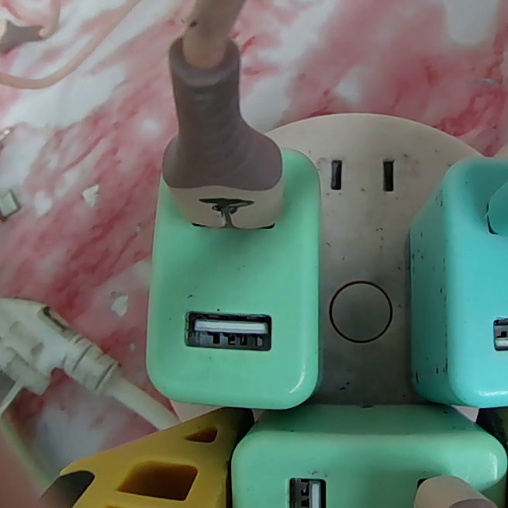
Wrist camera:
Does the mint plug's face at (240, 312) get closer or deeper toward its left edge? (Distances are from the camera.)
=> deeper
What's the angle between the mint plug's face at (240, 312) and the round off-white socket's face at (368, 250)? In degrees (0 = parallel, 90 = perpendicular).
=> 4 deg
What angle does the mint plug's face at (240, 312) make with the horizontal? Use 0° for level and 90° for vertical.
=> 0 deg
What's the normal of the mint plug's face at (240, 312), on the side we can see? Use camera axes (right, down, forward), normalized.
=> x=-0.13, y=-0.21, z=-0.97
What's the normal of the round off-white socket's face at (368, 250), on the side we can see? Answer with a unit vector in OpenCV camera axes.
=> x=-0.19, y=-0.22, z=-0.96
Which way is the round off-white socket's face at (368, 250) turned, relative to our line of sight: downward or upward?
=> up
